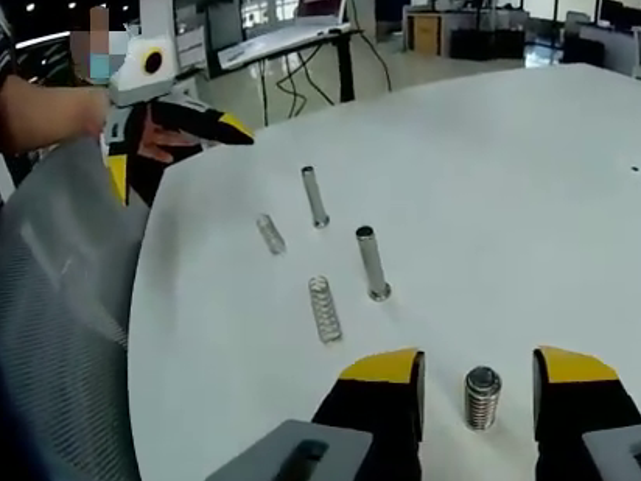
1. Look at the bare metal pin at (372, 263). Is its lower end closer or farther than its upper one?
farther
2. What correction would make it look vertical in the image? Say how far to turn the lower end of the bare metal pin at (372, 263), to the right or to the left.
turn it to the left by 14°
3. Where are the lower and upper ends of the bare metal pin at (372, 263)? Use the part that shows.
(382, 300) and (363, 226)
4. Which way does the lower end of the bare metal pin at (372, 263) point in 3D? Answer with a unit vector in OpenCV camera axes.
x=0.25, y=0.75, z=0.61
